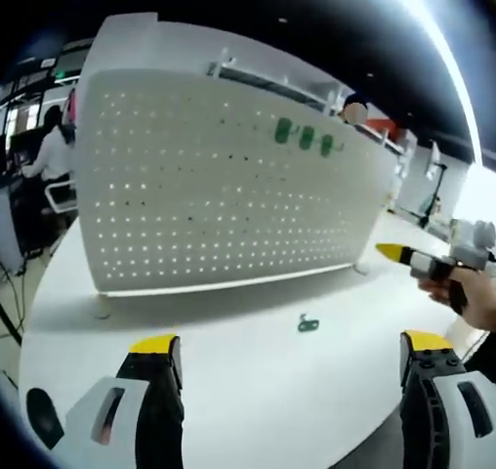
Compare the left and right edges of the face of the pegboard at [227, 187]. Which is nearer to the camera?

the left edge

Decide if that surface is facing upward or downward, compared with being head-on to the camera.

downward

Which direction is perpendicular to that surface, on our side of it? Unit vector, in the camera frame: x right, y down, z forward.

(0.38, 0.47, -0.80)

